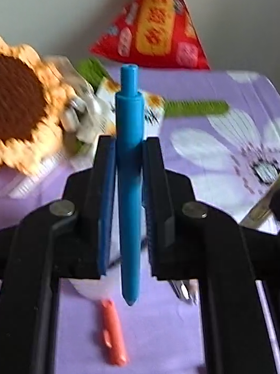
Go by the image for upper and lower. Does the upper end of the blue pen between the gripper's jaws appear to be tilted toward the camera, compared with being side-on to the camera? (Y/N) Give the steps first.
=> Ends: upper [129, 64]; lower [130, 304]
Axis, lower to upper (right, down, forward): (0.01, -0.80, -0.60)
Result: Y
